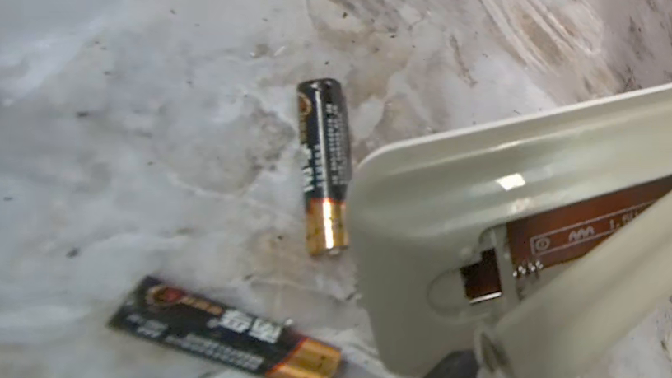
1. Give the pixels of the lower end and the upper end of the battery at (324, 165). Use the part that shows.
(325, 255) and (323, 78)
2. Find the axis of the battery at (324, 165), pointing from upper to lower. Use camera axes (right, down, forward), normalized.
(0.07, 0.99, -0.15)
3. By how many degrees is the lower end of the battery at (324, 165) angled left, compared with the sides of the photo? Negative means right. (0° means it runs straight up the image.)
-1
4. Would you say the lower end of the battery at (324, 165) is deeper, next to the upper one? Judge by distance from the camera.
no
